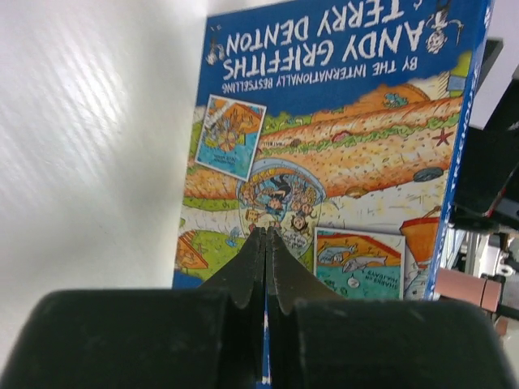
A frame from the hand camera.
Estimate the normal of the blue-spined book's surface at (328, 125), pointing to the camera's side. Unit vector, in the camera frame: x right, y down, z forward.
x=-0.49, y=0.02, z=-0.87
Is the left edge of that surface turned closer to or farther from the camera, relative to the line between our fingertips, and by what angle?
farther from the camera by 27 deg
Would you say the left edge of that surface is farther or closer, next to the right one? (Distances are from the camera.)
farther
